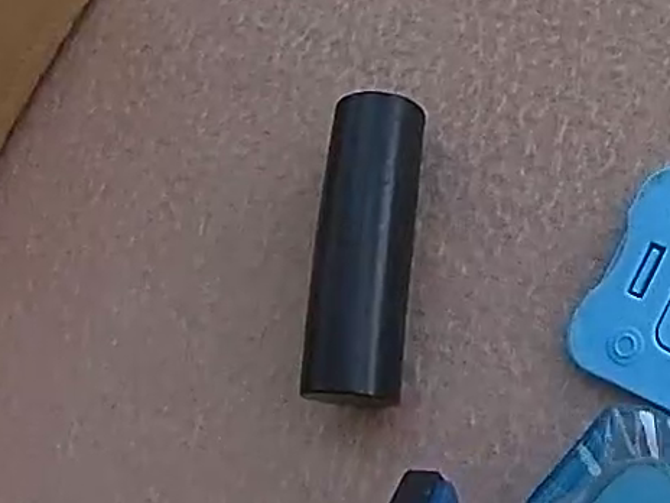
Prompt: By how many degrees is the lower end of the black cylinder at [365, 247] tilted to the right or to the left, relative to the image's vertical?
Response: 8 degrees to the left

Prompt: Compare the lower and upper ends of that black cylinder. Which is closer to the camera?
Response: the lower end

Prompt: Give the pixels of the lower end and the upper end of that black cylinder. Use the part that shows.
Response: [347, 402] and [388, 93]

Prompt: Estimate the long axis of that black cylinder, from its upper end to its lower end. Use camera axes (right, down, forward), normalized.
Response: x=-0.14, y=0.96, z=-0.26

